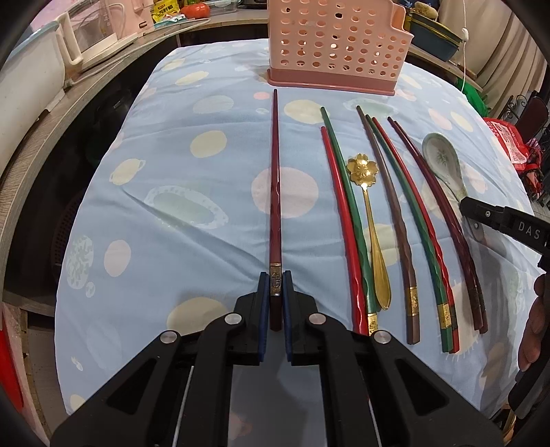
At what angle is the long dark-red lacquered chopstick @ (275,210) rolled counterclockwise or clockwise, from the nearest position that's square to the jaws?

0°

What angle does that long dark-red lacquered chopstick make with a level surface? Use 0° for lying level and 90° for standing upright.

1°

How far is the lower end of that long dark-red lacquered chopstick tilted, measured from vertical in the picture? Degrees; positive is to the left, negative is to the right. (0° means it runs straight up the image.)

0

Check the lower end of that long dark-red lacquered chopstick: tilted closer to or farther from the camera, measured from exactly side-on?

closer to the camera

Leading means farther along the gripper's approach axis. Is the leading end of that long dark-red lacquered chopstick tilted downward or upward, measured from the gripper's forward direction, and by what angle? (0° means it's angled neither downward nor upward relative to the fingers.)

48° upward

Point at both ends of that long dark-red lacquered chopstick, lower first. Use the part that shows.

(275,331) and (275,89)

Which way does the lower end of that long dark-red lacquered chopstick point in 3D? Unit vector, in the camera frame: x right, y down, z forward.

x=0.00, y=0.90, z=-0.44

